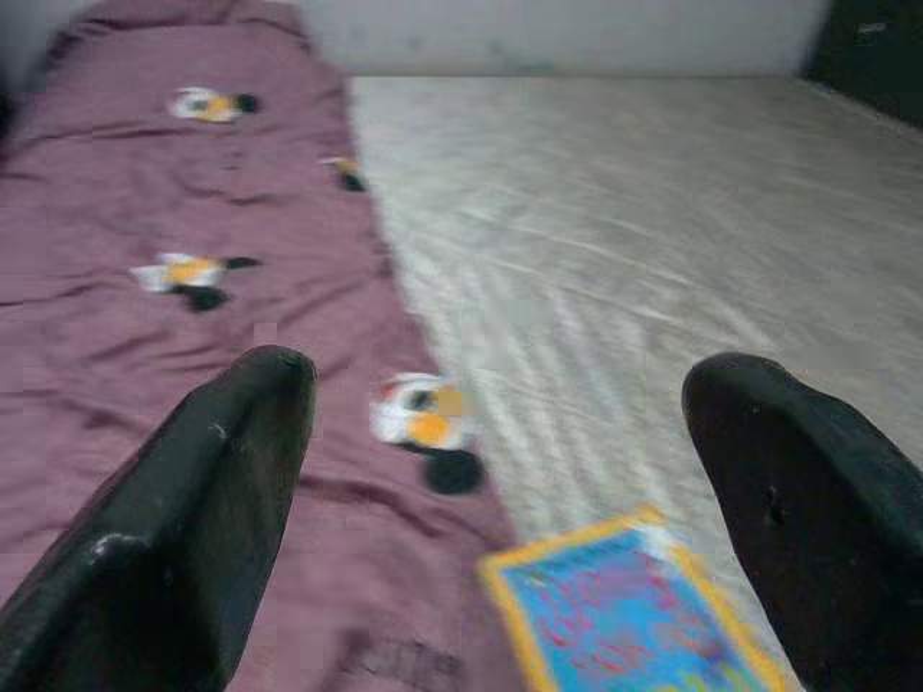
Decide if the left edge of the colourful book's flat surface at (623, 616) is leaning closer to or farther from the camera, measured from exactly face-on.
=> Closer.
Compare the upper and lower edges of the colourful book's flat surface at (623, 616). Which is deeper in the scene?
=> Upper.
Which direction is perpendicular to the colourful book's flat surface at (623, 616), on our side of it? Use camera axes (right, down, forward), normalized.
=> x=0.15, y=-0.77, z=-0.62
